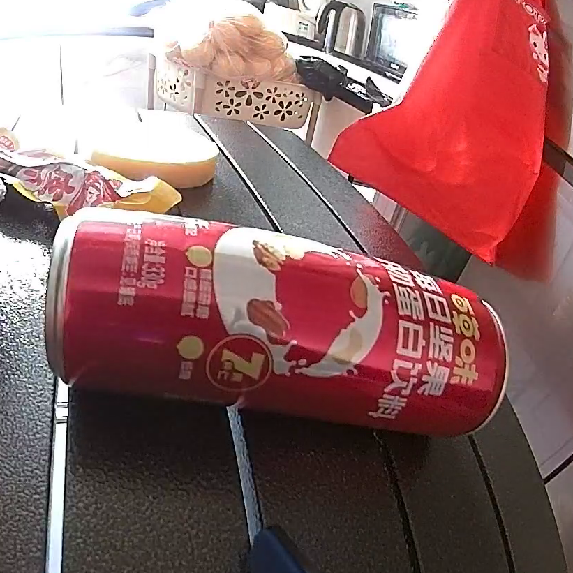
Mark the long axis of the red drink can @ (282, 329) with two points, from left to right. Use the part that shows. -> (48, 284) and (502, 399)
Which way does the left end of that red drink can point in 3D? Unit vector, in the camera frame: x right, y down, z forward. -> x=-0.92, y=-0.21, z=-0.33
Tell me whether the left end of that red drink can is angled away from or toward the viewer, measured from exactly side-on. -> toward
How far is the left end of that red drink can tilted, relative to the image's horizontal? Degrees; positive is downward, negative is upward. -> -14
